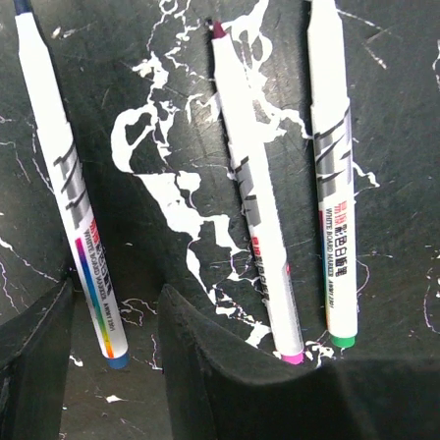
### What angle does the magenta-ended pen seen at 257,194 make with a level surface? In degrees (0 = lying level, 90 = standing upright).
2°.

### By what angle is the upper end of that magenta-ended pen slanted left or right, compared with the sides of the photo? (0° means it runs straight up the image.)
Left by 13°.

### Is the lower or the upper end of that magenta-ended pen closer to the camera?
Upper.

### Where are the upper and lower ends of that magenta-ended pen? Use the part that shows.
216,22 and 295,364

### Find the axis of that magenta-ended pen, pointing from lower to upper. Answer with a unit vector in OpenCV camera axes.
x=-0.24, y=-0.85, z=-0.47

